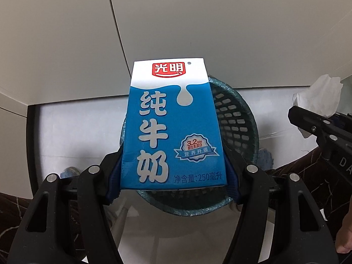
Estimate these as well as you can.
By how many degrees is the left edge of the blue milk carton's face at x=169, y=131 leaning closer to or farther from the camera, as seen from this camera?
4 degrees farther from the camera
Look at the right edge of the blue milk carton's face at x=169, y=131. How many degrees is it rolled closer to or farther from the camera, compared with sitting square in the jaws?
3 degrees closer to the camera
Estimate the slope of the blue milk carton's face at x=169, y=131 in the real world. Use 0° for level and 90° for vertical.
24 degrees
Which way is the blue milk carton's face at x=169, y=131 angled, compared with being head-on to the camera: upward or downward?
upward
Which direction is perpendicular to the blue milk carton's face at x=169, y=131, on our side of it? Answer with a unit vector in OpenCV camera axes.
(-0.02, -0.40, -0.91)
